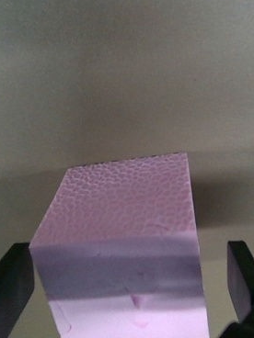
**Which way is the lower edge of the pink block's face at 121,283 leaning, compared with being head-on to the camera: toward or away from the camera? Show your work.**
Normal (right, down, forward): x=-0.10, y=0.48, z=-0.87
Result: away from the camera

